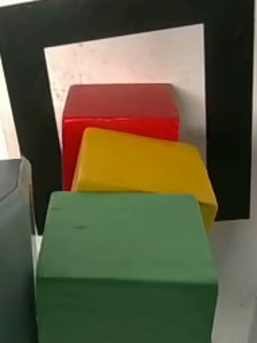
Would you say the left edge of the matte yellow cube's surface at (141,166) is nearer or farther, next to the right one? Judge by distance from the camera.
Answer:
nearer
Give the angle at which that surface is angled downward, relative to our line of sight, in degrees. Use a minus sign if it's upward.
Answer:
-63
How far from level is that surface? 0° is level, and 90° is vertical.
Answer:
88°
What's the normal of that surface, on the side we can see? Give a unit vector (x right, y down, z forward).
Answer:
(0.23, -0.86, -0.46)
